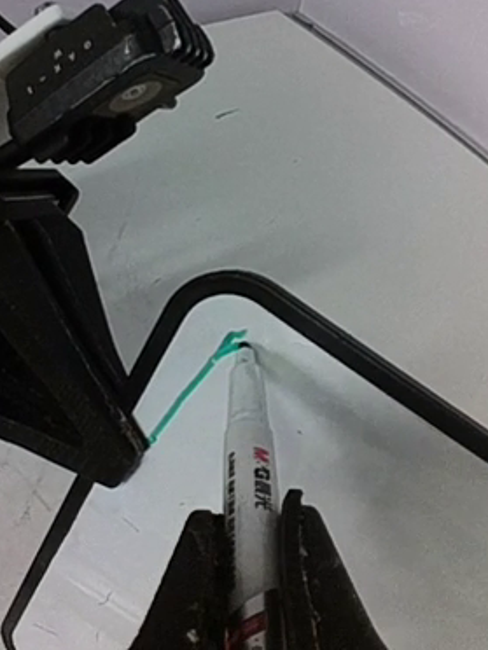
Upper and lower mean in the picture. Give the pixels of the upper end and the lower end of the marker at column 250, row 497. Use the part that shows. column 245, row 345 and column 256, row 649
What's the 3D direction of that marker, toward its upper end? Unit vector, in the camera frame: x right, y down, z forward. [-0.01, -0.44, 0.90]
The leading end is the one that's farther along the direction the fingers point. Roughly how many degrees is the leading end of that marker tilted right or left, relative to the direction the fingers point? 1 deg left
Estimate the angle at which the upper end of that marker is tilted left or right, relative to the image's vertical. 2 deg left
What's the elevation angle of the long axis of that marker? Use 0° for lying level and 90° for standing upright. 29 deg
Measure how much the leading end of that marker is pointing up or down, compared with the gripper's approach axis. 9 deg down
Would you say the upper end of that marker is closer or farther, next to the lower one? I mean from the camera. farther
